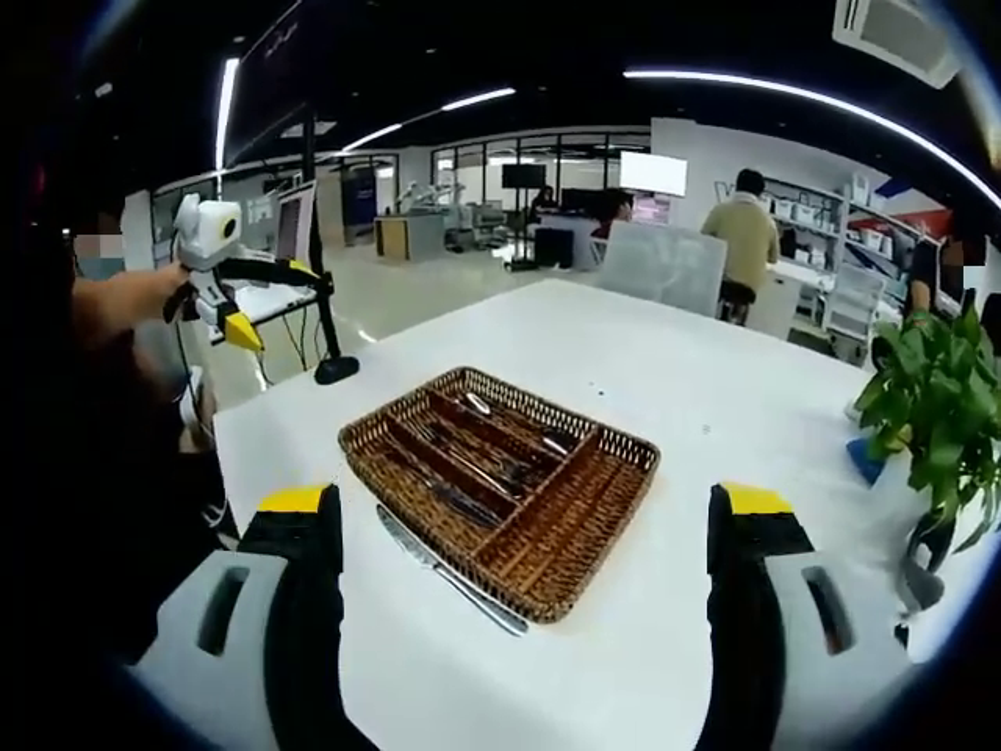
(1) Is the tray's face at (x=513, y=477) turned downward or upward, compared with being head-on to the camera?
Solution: Up
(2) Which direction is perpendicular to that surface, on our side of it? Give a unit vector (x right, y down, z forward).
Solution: (-0.02, -0.84, -0.54)
